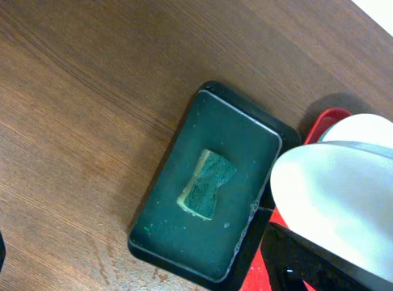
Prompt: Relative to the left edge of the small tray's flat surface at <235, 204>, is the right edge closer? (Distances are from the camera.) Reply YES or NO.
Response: NO

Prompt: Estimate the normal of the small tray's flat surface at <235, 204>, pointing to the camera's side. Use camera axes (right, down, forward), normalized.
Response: x=0.41, y=-0.02, z=-0.91

